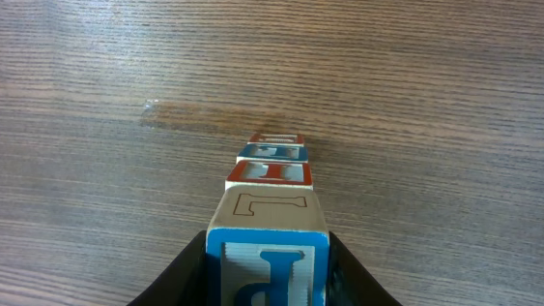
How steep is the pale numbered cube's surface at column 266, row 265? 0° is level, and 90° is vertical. 1°.
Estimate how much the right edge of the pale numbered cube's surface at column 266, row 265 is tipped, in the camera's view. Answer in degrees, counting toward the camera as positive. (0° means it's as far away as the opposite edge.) 7
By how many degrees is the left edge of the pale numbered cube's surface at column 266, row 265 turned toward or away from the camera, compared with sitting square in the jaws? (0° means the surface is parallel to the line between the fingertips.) 5° away.
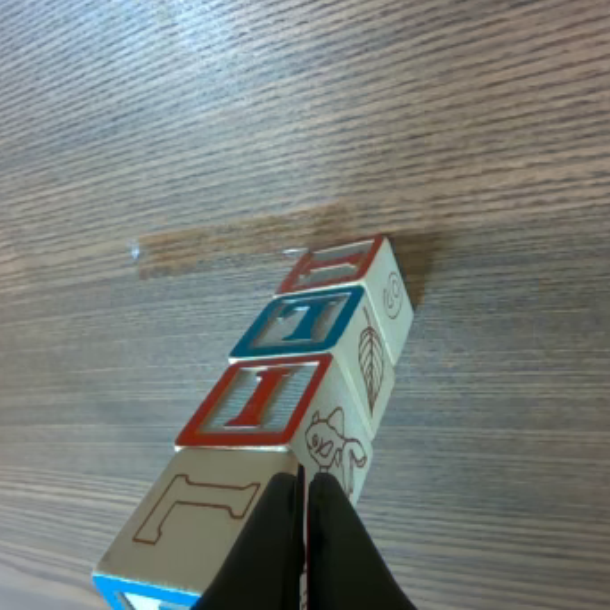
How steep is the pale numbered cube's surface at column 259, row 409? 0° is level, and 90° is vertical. 90°.
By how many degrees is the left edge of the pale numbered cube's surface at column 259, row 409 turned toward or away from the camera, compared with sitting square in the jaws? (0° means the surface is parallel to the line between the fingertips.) 20° away.
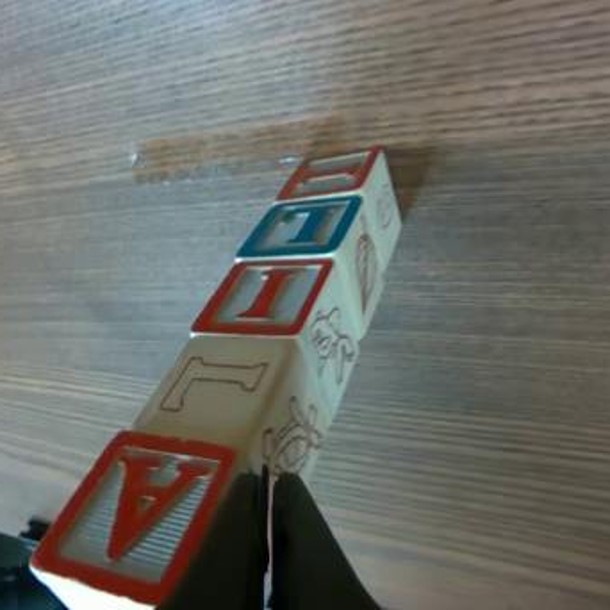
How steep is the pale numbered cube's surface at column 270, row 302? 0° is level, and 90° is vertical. 89°.
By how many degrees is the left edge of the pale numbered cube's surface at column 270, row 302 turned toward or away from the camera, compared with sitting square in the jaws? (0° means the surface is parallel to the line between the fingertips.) 18° away.
